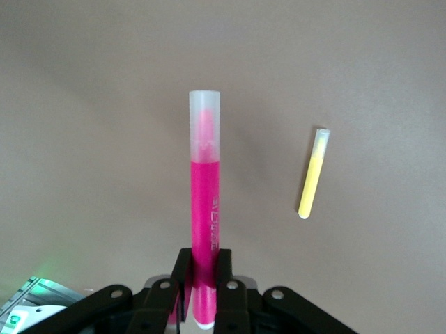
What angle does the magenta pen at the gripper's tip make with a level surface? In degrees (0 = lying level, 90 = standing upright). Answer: 22°.
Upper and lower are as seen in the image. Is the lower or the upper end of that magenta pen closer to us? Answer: Upper.
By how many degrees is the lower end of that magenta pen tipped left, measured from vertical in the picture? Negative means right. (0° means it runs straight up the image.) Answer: 0
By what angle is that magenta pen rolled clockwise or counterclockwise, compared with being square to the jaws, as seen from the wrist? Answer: 2° clockwise.
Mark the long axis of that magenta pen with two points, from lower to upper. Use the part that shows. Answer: (x=204, y=328) and (x=206, y=91)
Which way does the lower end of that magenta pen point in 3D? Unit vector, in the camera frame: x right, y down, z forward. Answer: [-0.02, 0.99, 0.15]
